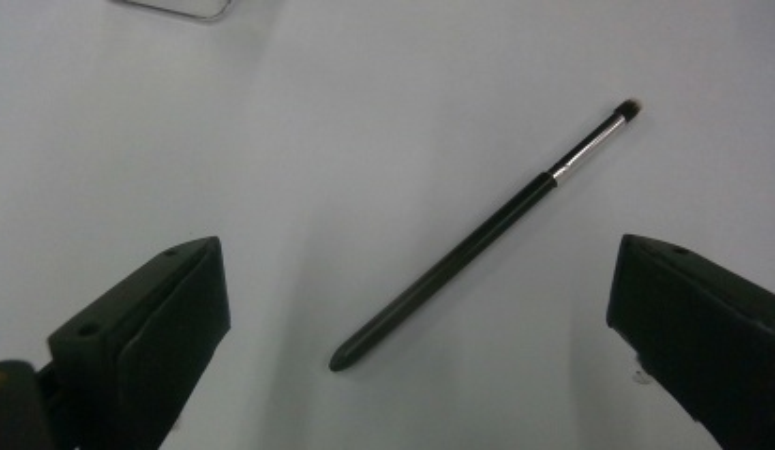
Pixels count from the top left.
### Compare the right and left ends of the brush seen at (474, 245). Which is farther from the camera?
The right end.

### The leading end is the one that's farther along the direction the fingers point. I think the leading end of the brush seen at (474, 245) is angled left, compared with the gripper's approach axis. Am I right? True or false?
False.

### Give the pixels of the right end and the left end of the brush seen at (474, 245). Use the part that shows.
(637, 102) and (330, 369)

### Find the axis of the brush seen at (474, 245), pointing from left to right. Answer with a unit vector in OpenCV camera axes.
[0.76, -0.60, 0.25]

